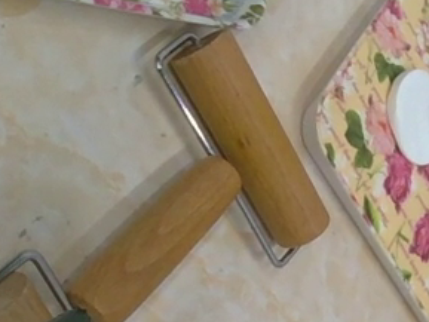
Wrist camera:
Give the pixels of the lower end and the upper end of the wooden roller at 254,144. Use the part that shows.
309,241 and 198,42

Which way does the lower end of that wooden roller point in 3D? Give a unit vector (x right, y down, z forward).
x=0.49, y=0.83, z=0.25

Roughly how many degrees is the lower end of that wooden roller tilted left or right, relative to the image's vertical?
29° right.

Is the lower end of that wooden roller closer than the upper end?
No.

